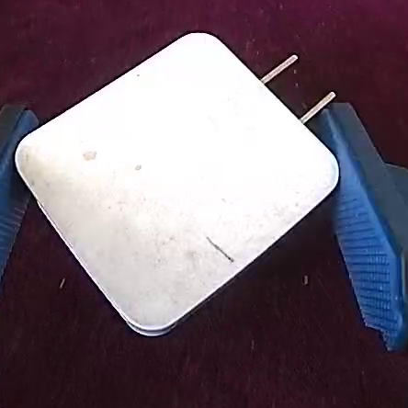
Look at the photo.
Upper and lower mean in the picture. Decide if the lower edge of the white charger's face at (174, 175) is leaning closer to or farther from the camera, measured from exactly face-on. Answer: closer
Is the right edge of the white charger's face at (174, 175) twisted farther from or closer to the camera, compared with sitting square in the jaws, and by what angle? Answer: 1 degree closer
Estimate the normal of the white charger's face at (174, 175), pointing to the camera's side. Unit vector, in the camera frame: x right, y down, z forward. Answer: x=0.05, y=-0.23, z=-0.97
